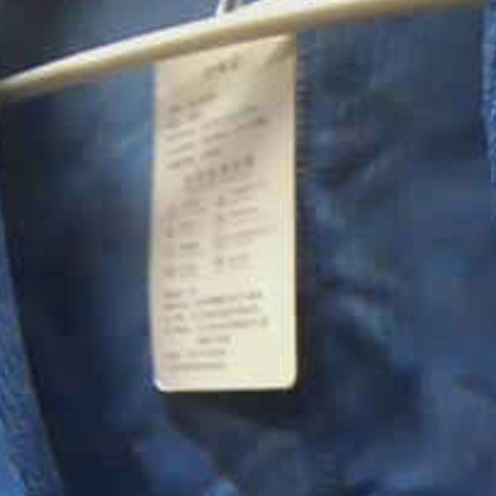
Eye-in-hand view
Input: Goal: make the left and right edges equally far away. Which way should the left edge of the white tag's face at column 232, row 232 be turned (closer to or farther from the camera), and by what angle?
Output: Turn it closer to the camera by 37 degrees.
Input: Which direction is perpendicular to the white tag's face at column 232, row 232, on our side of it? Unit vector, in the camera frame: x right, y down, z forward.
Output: [-0.58, 0.05, -0.81]
